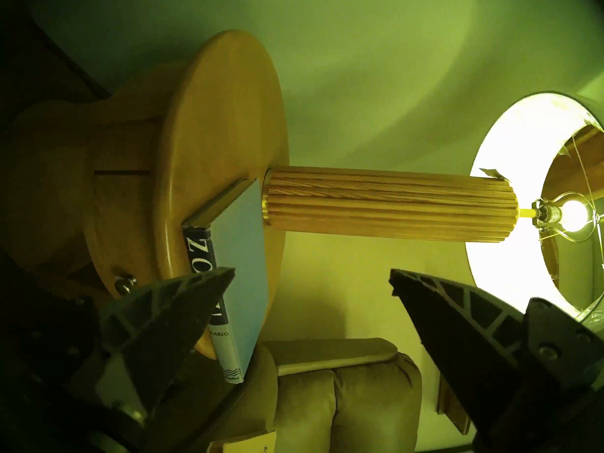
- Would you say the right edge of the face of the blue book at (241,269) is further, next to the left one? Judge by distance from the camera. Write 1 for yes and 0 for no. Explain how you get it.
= Normal (right, down, forward): x=0.99, y=0.05, z=-0.12
Result: 1
